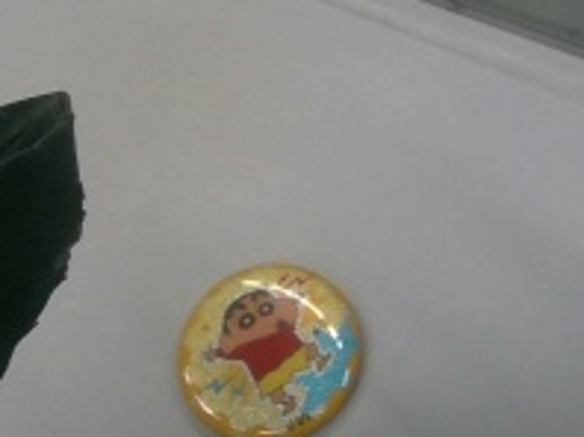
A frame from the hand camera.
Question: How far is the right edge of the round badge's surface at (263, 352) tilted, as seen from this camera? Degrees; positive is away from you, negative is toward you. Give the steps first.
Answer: Normal (right, down, forward): [-0.08, -0.57, -0.82]
Result: -7

